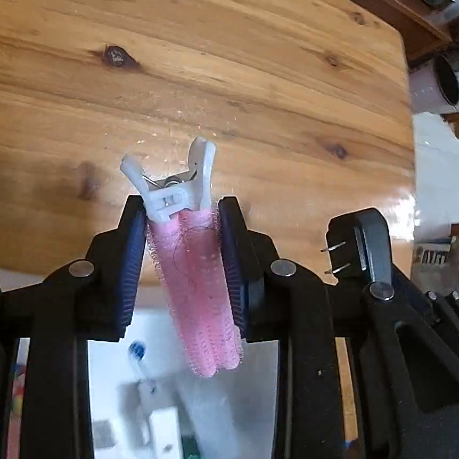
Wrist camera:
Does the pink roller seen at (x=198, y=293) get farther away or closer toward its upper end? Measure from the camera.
closer
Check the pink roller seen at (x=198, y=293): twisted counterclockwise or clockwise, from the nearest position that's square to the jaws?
counterclockwise
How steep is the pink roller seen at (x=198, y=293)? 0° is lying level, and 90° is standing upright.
14°
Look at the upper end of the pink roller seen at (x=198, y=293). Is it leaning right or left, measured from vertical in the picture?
left
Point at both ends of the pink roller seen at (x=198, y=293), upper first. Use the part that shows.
(x=178, y=210) and (x=219, y=374)
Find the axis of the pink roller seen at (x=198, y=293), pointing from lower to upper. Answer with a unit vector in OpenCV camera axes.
x=-0.18, y=-0.90, z=-0.41
